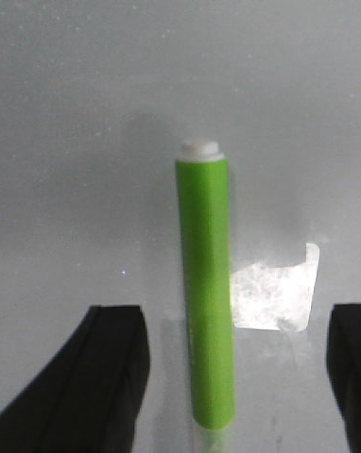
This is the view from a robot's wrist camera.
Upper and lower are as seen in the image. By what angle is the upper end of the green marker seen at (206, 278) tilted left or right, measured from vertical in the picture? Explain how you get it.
Ends: upper (198, 141); lower (215, 429)
Result: 3 degrees left
